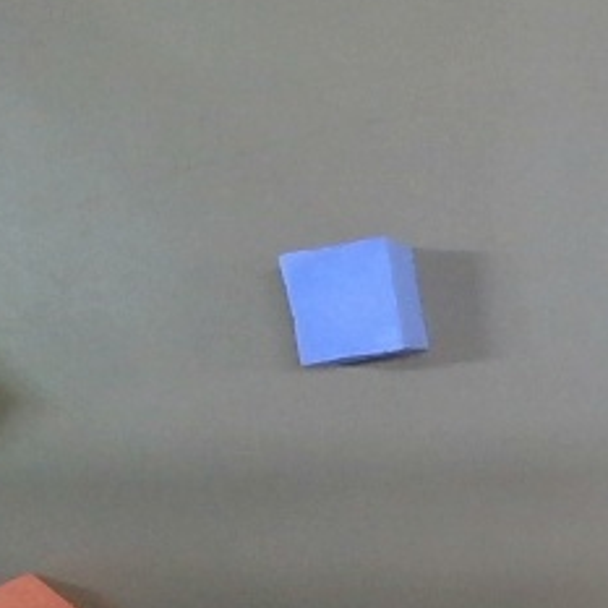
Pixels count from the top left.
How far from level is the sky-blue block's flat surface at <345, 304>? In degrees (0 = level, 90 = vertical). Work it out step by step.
Normal (right, down, forward): (-0.36, -0.05, -0.93)
Up: (-0.34, -0.03, -0.94)
Result: 2°

